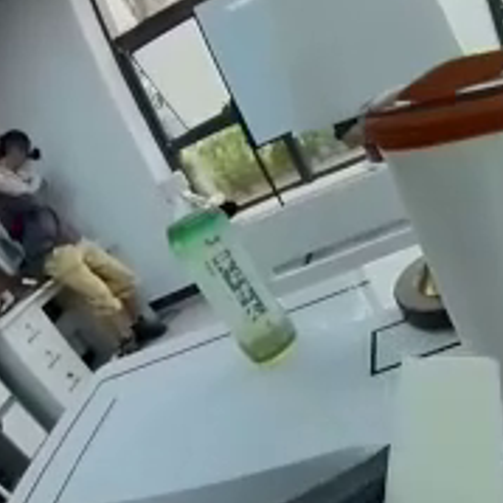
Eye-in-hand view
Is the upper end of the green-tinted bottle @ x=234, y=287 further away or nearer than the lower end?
Nearer
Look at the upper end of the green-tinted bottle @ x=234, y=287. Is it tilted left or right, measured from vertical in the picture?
Left
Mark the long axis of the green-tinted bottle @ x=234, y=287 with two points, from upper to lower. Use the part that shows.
x=188, y=215 and x=282, y=355
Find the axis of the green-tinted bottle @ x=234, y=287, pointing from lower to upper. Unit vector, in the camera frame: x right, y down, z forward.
(-0.49, -0.81, -0.32)
